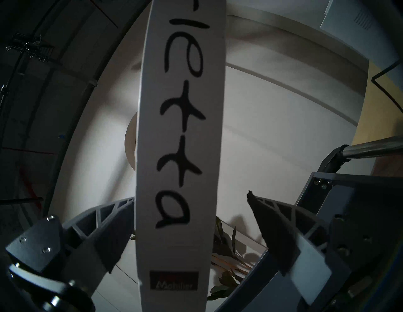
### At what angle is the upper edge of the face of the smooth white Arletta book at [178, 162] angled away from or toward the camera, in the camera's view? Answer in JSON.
{"direction": "toward", "degrees": 5}

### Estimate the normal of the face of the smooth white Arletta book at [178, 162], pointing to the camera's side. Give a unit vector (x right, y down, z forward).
(0.11, 0.05, -0.99)

